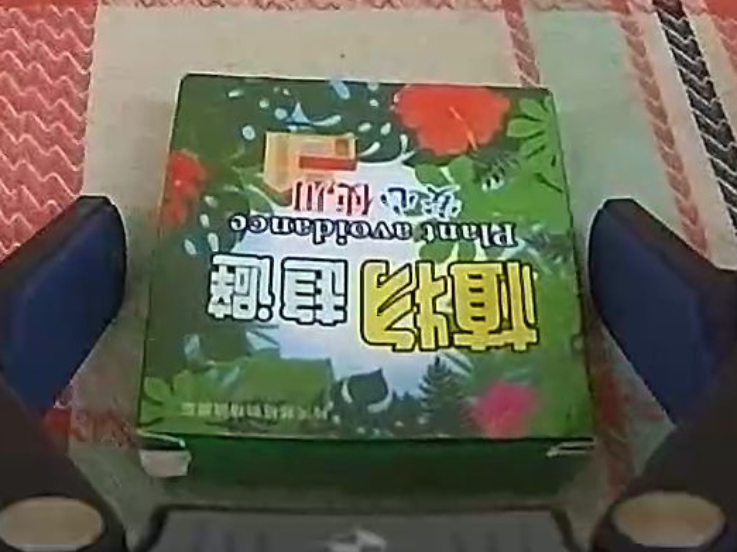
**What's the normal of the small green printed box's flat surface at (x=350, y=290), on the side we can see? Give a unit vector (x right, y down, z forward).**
x=0.08, y=-0.49, z=-0.87

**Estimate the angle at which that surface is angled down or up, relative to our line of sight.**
29° up

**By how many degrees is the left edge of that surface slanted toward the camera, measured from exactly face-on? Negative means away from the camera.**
5

